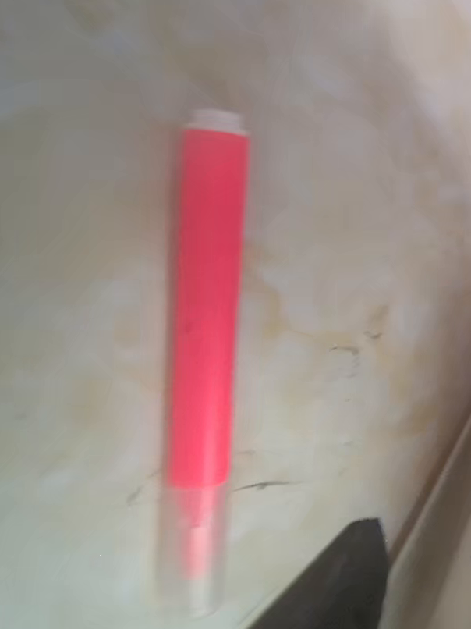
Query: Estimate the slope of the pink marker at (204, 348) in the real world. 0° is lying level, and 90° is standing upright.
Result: 3 degrees
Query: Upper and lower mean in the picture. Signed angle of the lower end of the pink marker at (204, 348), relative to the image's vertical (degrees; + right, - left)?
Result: -2
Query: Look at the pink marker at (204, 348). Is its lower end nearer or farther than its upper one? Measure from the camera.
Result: farther
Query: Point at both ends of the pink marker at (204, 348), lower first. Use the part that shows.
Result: (193, 617) and (214, 110)
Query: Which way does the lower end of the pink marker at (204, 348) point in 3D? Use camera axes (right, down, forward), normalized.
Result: (-0.01, 0.98, 0.22)
